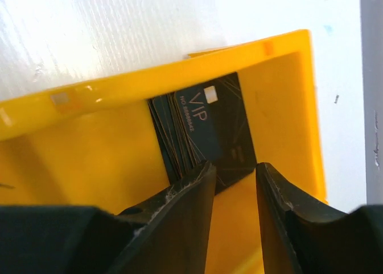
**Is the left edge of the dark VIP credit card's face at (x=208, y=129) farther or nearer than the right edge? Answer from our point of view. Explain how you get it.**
Normal (right, down, forward): (0.35, 0.18, -0.92)
Result: nearer

